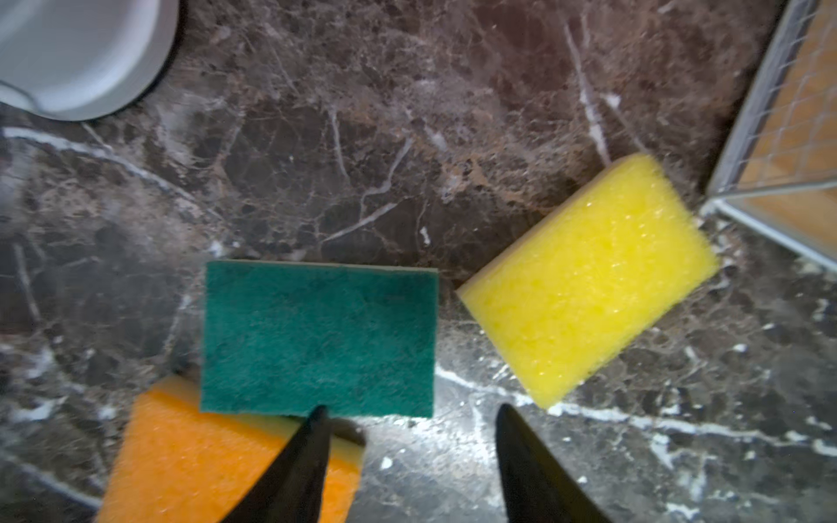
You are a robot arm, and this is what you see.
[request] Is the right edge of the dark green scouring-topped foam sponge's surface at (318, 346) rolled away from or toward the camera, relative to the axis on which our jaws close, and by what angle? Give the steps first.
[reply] Normal (right, down, forward): [0.04, 0.07, -1.00]
Line between the fingertips: [1.00, 0.00, 0.04]
Result: 0 deg
